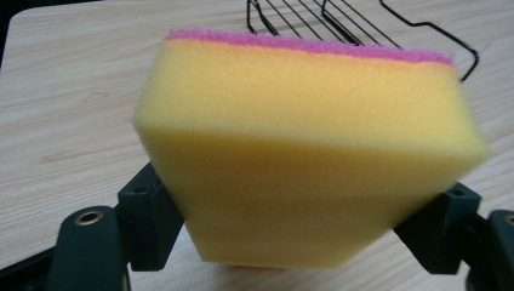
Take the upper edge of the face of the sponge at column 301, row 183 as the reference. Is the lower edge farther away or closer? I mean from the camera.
Farther away.
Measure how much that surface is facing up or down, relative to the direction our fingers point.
36° down.
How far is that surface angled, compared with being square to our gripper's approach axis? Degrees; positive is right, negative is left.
-4
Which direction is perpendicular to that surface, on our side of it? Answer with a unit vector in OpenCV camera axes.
(-0.05, 0.80, -0.59)
